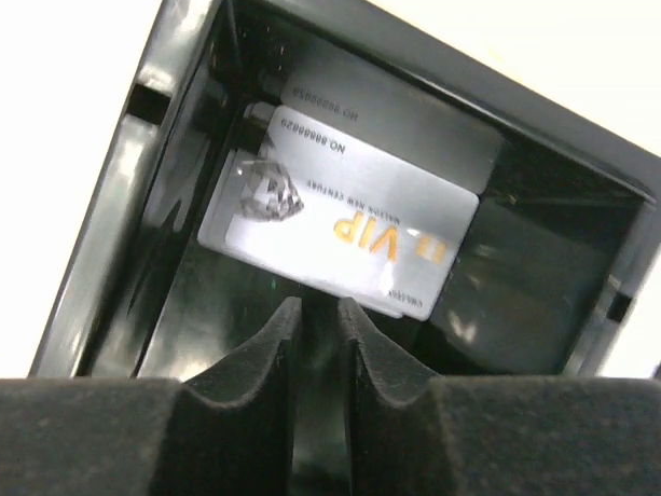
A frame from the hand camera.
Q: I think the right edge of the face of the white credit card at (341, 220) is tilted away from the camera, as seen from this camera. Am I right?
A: yes
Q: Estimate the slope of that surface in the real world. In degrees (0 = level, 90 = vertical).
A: 3°
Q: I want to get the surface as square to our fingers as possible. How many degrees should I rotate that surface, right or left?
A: turn it 11° left
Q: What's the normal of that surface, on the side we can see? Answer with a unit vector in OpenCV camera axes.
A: (0.17, 0.16, -0.97)
